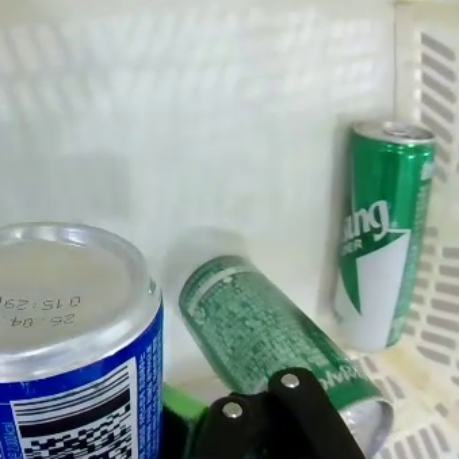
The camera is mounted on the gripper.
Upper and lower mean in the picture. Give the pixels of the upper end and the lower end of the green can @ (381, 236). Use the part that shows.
(393, 121) and (358, 349)
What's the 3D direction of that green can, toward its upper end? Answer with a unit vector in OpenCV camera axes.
[0.03, -0.92, -0.39]
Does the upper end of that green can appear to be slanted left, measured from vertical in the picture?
no
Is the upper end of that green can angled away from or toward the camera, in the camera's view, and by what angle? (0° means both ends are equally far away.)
23 degrees toward
